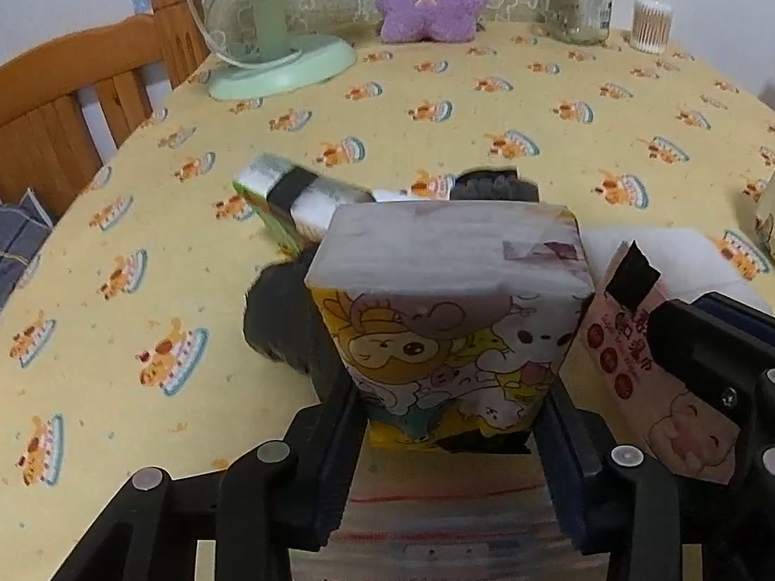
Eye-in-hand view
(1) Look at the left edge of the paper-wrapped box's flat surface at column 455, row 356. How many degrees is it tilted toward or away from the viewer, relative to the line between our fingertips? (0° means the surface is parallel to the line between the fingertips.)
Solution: 0 degrees
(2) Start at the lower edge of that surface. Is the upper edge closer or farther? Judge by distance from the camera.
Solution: Closer
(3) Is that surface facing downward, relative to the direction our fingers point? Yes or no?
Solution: Yes
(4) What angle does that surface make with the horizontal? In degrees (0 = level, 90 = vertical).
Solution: 87 degrees
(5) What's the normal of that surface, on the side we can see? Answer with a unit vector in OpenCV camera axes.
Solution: [-0.09, 0.70, -0.71]
